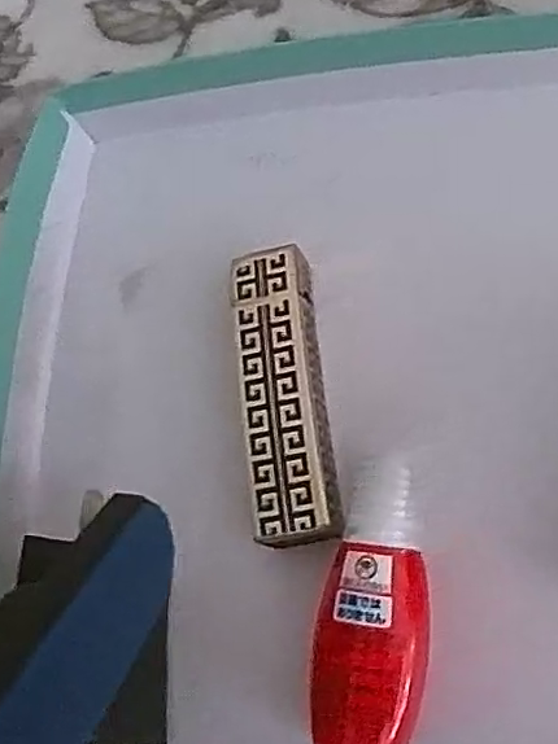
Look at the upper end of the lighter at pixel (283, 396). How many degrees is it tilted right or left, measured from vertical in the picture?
8 deg left
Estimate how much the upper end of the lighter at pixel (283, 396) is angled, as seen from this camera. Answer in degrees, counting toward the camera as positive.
-20
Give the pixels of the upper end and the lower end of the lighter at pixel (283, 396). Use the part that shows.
(265, 247) and (305, 545)
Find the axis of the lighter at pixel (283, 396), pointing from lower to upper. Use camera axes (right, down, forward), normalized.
[-0.11, -0.93, 0.36]
